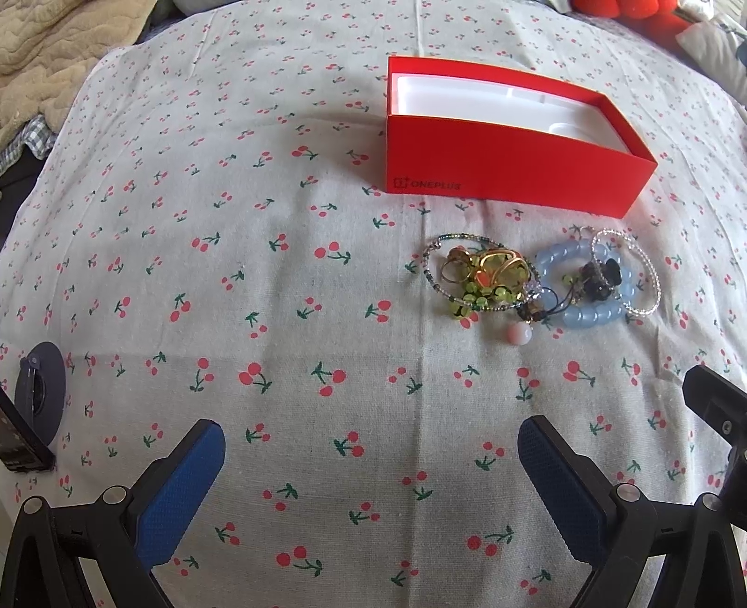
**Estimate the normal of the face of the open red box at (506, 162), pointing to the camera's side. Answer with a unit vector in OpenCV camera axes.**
[-0.04, 0.87, -0.49]

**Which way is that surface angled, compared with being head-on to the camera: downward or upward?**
down

